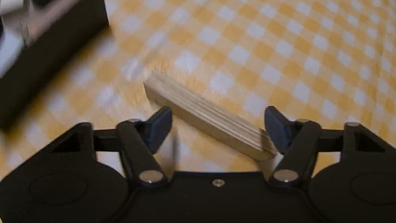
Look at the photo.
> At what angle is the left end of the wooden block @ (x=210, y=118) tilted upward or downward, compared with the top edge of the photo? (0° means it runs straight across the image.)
31° up
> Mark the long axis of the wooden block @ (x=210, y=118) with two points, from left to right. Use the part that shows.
(x=146, y=77) and (x=276, y=155)
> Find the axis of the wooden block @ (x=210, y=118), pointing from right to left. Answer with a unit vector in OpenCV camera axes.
(-0.85, -0.52, 0.03)
